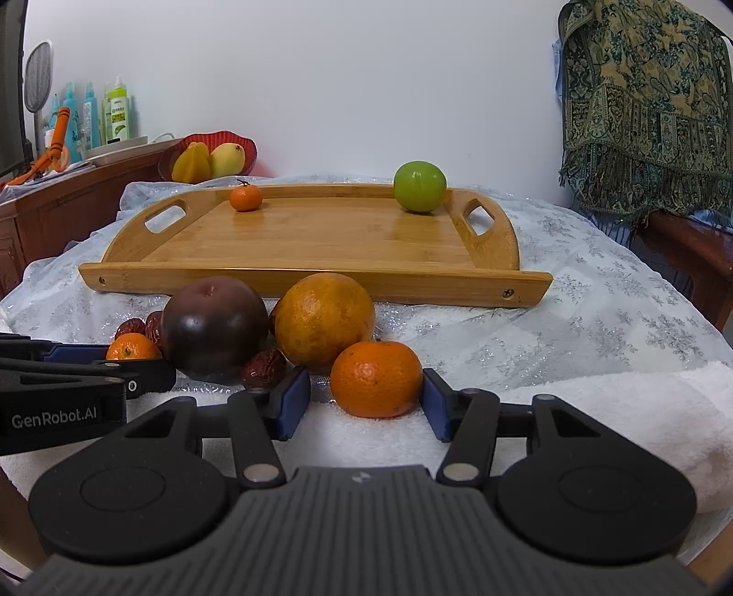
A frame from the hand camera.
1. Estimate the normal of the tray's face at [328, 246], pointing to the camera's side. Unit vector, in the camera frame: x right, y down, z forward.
(0.01, -0.87, -0.50)
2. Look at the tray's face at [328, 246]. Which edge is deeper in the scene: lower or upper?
Upper.
